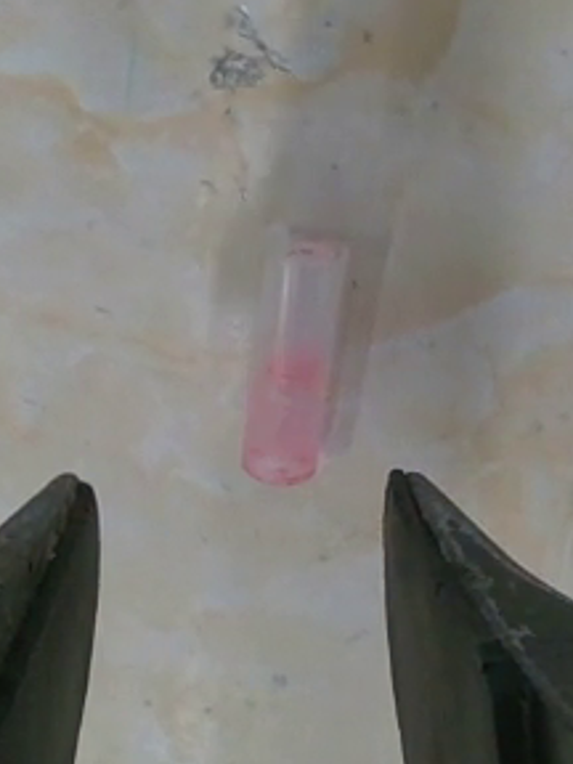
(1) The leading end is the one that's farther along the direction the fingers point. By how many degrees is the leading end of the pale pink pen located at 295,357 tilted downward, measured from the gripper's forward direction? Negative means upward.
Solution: -63
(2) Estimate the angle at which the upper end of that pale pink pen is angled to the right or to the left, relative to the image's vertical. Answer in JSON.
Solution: {"direction": "right", "degrees": 7}
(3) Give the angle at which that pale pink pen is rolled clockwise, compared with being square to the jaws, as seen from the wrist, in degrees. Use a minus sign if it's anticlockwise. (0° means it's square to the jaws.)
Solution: 6
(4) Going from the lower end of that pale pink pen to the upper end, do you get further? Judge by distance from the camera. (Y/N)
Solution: N
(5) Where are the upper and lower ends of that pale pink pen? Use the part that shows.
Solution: 311,231 and 279,484
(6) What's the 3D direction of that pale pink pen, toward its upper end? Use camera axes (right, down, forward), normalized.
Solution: x=0.11, y=-0.90, z=-0.42
